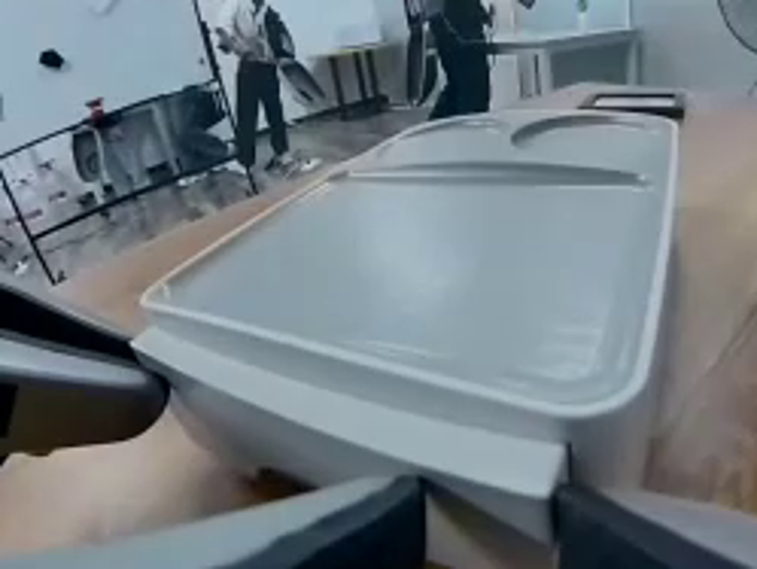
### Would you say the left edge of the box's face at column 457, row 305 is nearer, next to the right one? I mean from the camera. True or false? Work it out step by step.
Normal (right, down, forward): x=-0.26, y=-0.82, z=-0.50
Result: False.

